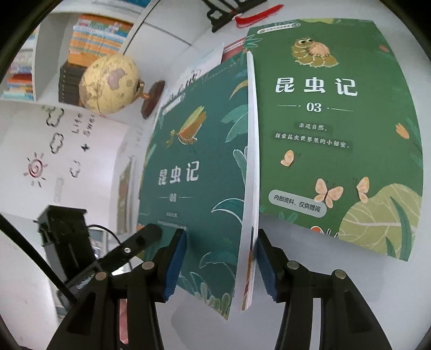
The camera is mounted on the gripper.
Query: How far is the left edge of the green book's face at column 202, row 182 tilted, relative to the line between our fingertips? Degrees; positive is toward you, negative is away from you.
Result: -40
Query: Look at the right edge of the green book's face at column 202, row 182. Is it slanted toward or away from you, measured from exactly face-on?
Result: Toward
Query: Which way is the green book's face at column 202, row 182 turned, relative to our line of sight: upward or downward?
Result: Up
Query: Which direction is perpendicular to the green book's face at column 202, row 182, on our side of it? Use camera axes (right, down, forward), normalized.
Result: [-0.65, -0.25, -0.72]
